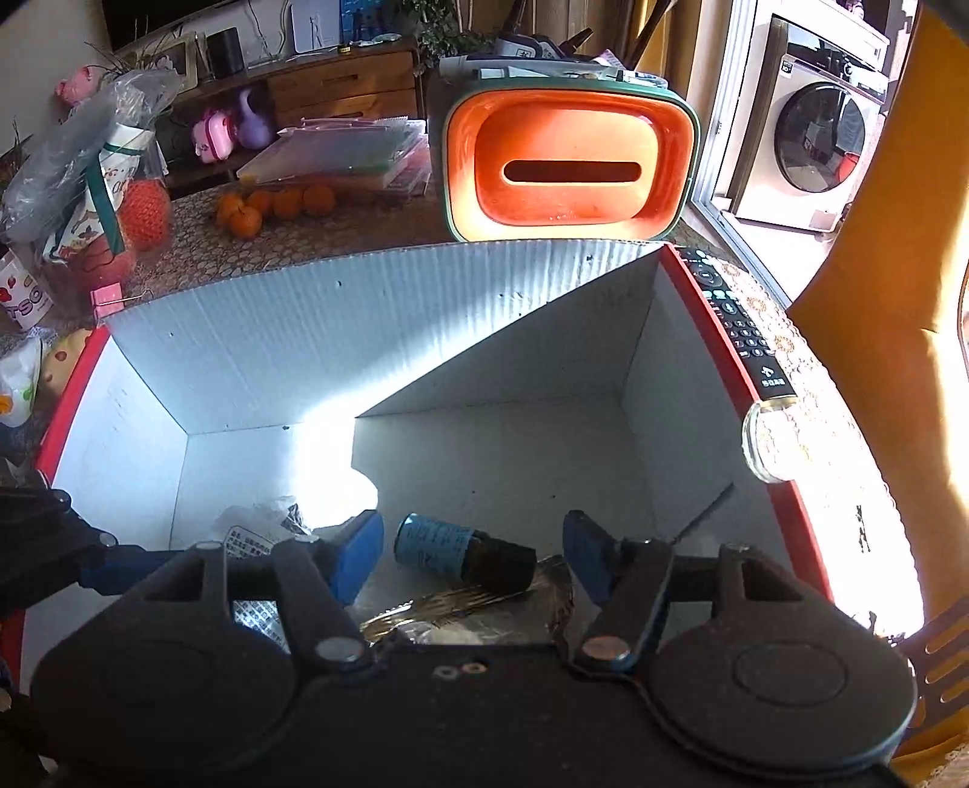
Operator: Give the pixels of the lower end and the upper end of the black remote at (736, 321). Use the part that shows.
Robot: (781, 403) and (684, 243)
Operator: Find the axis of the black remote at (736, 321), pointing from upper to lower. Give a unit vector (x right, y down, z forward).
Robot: [0.10, 0.78, -0.61]
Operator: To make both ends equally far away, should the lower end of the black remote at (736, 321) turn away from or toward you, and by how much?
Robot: turn it 37 degrees away from me
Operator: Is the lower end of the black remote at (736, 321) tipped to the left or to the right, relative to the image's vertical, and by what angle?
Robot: 31 degrees to the right
